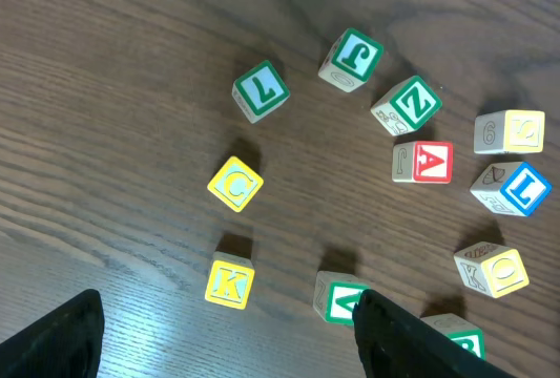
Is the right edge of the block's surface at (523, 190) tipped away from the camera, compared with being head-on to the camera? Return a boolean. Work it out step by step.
Normal (right, down, forward): [0.18, 0.02, -0.98]
Result: True
